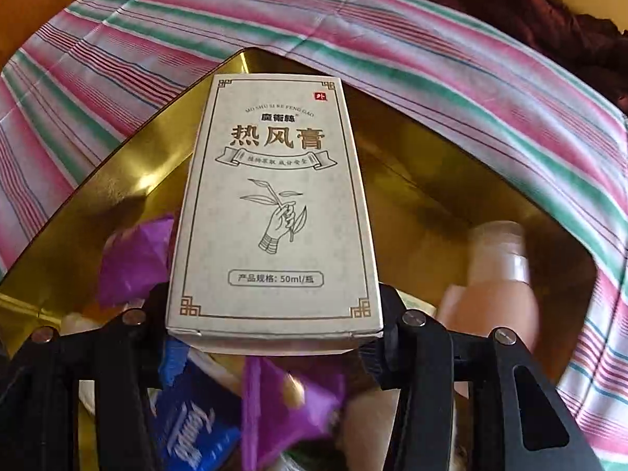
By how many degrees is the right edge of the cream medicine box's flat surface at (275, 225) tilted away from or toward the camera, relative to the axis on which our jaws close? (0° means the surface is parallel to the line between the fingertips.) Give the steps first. Normal (right, down, forward): [0.12, -0.42, -0.90]
Line between the fingertips: [0.99, -0.01, 0.13]
Result: 0°
